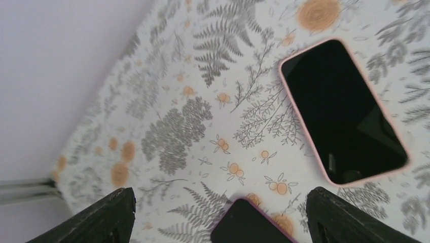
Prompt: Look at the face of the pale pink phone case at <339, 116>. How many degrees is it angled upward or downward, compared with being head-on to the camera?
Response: Upward by 11°.

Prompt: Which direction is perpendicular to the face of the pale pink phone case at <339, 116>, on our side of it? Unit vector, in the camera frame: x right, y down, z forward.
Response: [-0.41, -0.16, -0.90]

